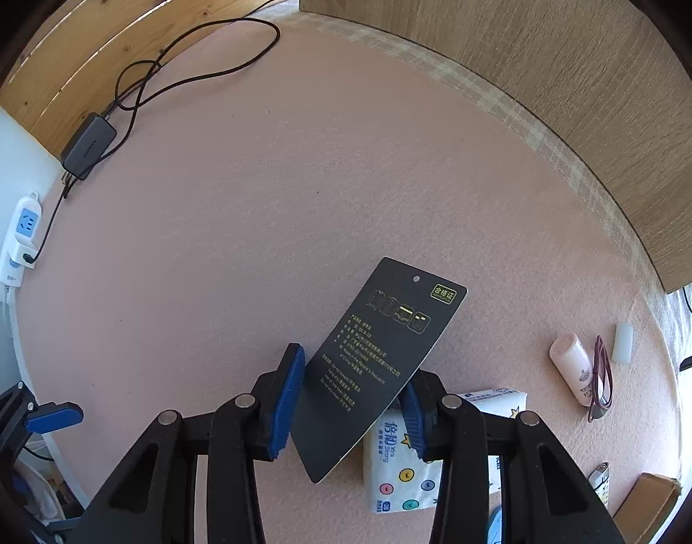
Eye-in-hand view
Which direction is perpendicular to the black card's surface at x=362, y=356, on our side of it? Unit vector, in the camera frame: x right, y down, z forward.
(-0.57, -0.51, -0.65)
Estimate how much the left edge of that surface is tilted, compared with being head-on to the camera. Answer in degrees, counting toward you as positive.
-33
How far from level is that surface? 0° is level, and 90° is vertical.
40°.
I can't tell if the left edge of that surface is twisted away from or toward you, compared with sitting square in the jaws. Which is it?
Away.
